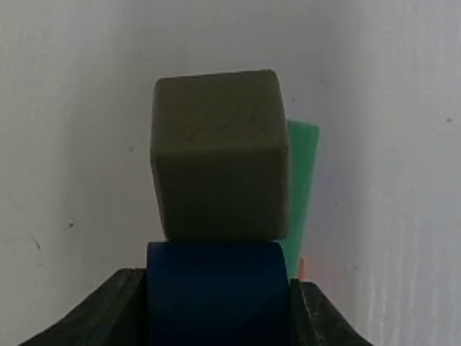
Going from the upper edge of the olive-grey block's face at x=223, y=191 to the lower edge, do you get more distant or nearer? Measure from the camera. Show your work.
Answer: Normal (right, down, forward): (0.02, 0.60, -0.80)
Result: more distant
